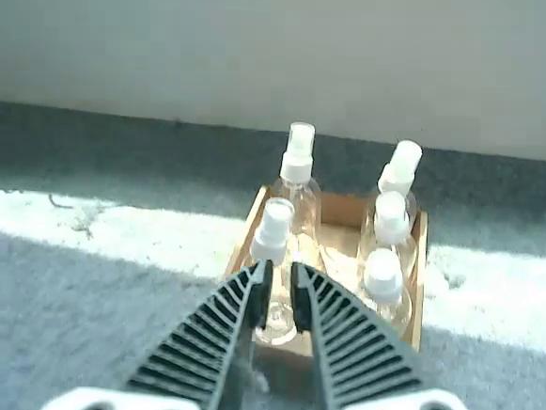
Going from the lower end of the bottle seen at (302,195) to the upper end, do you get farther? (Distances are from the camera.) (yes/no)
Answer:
no
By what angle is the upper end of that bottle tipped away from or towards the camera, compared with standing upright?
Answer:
6° away from the camera
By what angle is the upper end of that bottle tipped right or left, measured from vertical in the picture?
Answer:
7° left
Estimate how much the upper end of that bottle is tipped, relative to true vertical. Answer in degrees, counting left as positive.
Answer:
4
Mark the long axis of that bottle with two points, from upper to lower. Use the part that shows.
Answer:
(293,122) and (310,268)
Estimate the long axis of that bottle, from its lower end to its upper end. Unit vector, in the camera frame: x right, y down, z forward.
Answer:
(-0.13, -0.73, -0.67)
